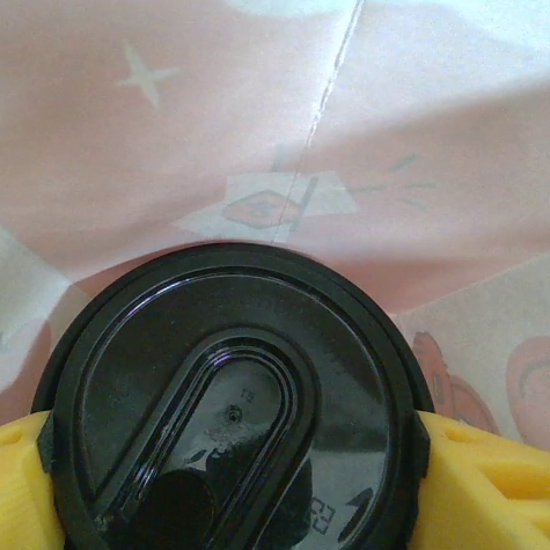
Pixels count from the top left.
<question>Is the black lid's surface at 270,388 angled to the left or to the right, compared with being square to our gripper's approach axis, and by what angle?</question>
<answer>To the right by 1°</answer>
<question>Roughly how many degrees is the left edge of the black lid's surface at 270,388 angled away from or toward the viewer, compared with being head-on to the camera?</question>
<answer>Toward the viewer by 5°</answer>
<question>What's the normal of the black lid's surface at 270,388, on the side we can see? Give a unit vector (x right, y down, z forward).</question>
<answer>x=0.10, y=-0.32, z=-0.94</answer>
